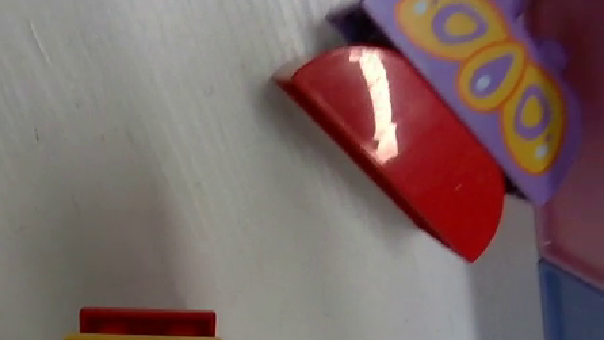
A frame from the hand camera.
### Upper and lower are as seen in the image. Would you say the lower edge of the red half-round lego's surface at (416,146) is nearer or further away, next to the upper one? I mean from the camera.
further away

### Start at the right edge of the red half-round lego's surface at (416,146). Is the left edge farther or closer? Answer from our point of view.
closer

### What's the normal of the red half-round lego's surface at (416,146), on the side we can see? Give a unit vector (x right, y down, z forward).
x=0.17, y=0.17, z=-0.97

